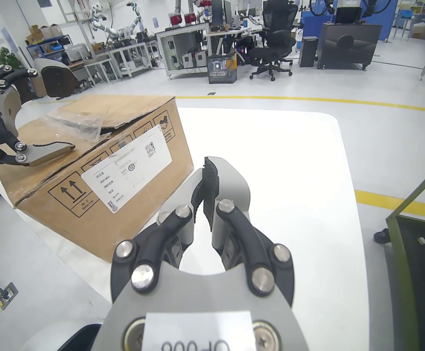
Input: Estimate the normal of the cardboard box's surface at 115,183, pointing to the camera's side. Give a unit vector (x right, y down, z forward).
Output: x=0.85, y=0.26, z=-0.45
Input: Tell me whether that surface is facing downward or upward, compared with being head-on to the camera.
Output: Down.
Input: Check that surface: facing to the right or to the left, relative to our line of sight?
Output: Right.
